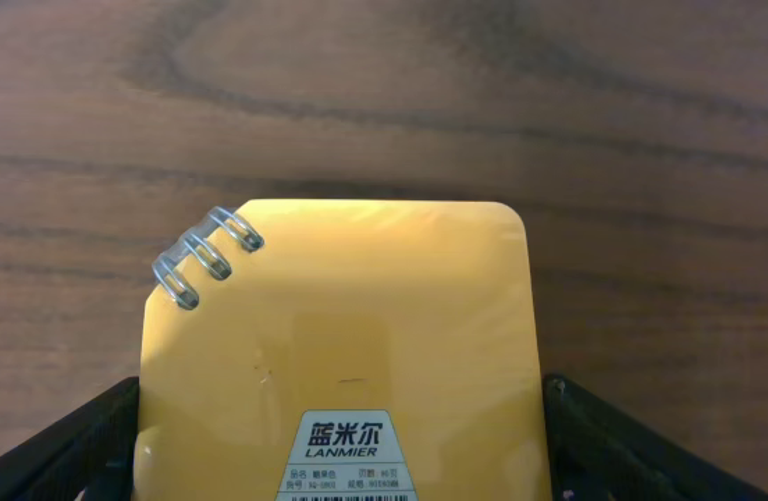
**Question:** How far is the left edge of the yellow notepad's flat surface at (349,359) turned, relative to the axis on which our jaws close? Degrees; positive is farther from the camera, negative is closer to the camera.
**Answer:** 0

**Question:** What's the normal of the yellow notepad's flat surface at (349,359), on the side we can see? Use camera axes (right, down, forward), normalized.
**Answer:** [0.10, -0.26, -0.96]

